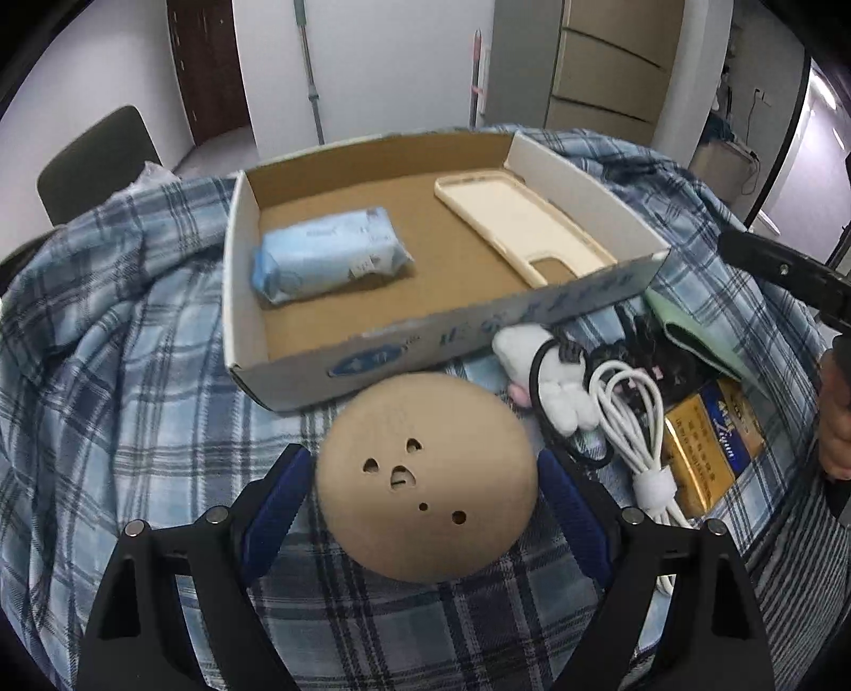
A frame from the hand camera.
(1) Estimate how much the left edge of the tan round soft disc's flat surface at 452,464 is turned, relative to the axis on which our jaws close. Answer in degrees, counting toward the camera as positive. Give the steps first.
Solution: Normal (right, down, forward): [0.00, -0.52, -0.86]
Line between the fingertips: [1.00, 0.01, 0.01]
Result: -1
